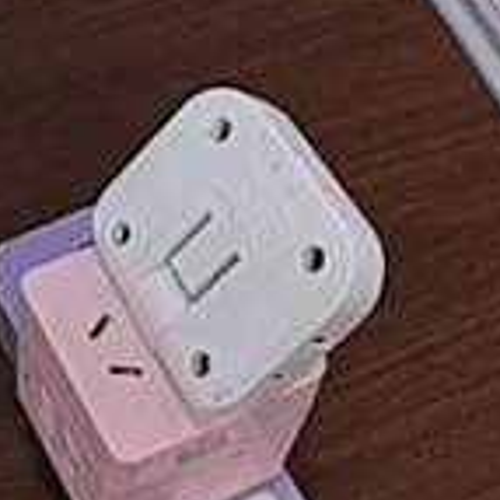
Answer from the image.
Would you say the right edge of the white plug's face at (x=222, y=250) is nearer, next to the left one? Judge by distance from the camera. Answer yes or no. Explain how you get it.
Normal (right, down, forward): x=-0.54, y=-0.09, z=-0.84
Result: yes
